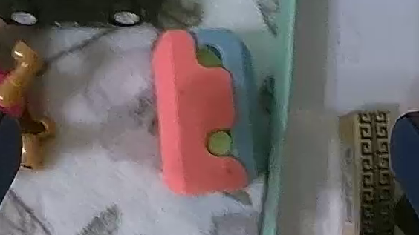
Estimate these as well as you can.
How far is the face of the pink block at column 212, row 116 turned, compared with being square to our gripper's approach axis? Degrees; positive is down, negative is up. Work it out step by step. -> Normal (right, down, forward): [0.24, -0.15, -0.96]
Fingers: [-0.02, -0.52, 0.85]
Result: -41
